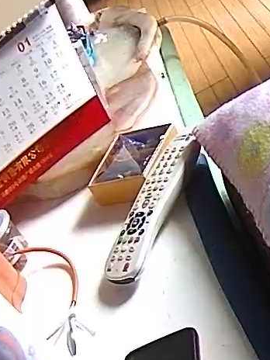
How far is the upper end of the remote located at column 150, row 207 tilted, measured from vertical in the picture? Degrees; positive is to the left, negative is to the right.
-26

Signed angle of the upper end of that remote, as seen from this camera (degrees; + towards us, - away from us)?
-25

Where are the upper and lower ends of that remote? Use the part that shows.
column 190, row 132 and column 115, row 284

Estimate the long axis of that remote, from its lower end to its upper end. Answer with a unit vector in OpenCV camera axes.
(0.44, -0.78, 0.44)

